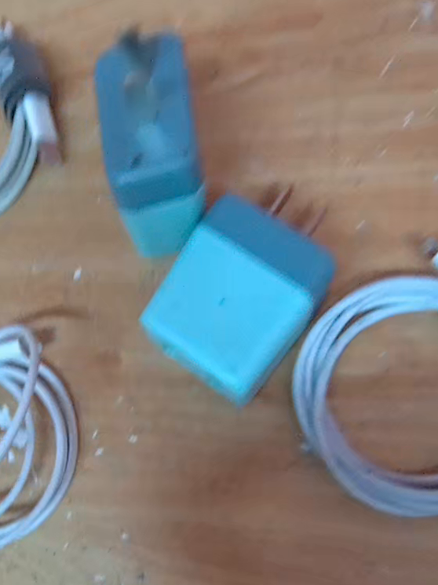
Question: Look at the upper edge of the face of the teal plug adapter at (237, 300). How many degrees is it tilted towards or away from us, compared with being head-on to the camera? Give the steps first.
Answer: Normal (right, down, forward): (-0.07, -0.35, -0.93)
Result: away from us by 20°

